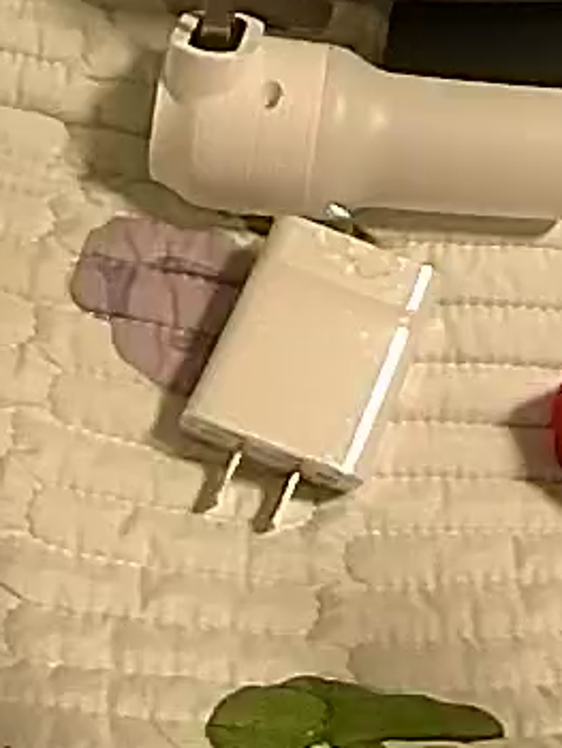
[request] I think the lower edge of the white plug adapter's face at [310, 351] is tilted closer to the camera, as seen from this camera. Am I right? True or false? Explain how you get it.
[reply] Normal (right, down, forward): x=0.13, y=-0.21, z=-0.97
Result: True.
